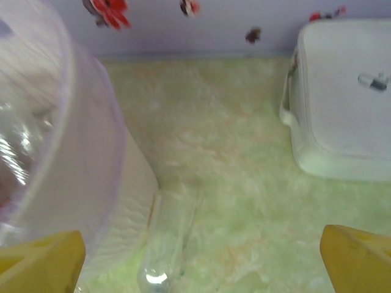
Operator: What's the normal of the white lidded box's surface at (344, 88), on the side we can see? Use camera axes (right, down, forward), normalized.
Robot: x=-0.08, y=-0.37, z=-0.92
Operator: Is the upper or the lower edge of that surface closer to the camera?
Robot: Lower
